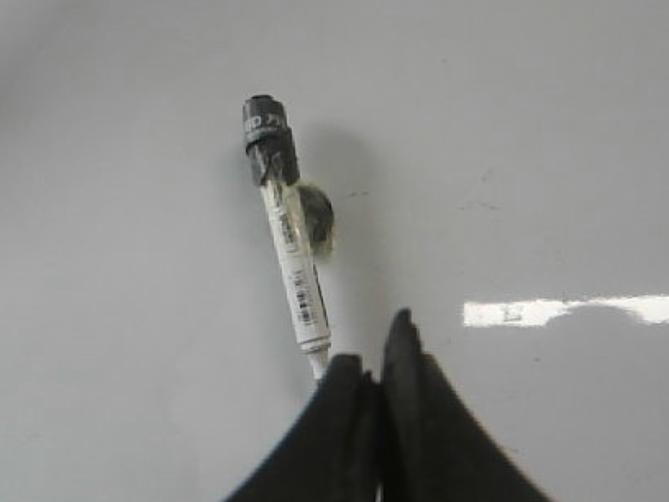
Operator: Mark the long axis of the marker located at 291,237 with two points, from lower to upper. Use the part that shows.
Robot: 325,378 and 256,95
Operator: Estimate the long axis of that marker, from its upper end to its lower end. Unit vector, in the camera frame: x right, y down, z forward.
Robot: [0.24, 0.97, 0.00]
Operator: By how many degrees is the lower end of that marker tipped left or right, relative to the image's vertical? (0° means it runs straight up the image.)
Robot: 14 degrees right.
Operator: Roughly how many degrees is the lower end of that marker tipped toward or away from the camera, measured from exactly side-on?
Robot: 2 degrees toward.
